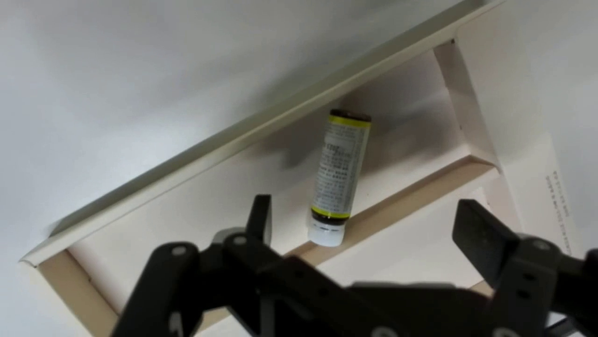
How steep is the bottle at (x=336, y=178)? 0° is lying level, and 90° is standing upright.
0 degrees.
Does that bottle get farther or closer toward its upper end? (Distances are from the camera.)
Closer.
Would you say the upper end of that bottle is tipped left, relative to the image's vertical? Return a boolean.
False
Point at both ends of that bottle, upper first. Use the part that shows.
(x=347, y=110) and (x=325, y=245)
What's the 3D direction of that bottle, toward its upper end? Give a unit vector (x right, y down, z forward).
(0.14, -0.97, -0.20)
